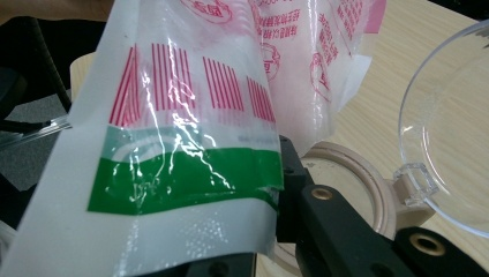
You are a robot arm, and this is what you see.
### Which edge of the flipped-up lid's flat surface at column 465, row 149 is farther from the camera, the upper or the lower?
Upper.

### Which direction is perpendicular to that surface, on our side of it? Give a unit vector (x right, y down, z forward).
(-0.09, -0.60, -0.79)

